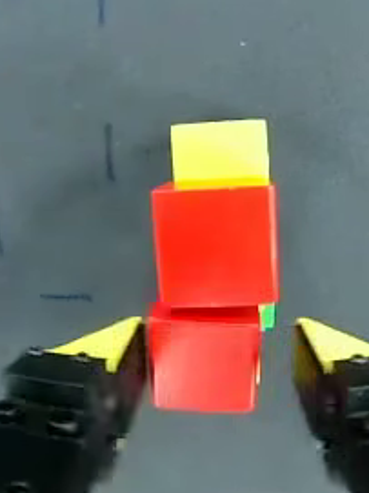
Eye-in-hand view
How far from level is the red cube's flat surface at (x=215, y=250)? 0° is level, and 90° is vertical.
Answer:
2°
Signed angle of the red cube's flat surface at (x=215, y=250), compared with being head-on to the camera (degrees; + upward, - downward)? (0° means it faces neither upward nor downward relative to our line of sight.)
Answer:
-14
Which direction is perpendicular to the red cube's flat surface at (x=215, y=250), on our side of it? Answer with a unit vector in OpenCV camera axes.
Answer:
[-0.11, 0.23, -0.97]
